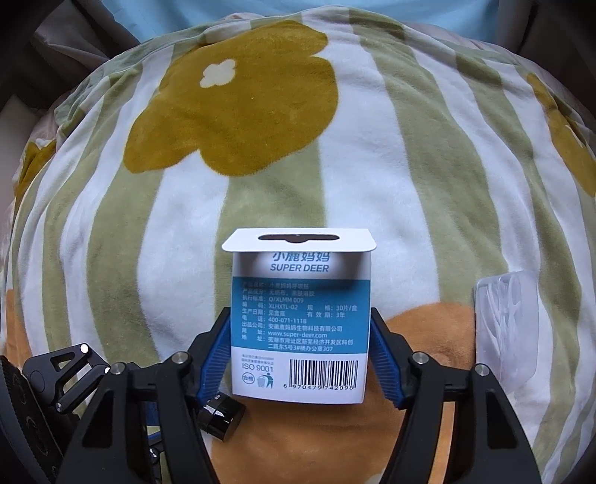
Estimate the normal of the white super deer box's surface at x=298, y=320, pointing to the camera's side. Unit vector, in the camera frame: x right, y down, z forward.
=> x=-0.10, y=-0.21, z=-0.97
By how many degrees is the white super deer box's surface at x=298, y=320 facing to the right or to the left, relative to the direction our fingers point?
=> 6° left
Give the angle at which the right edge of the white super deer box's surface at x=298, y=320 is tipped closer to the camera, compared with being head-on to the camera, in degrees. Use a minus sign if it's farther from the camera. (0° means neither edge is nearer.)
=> 5
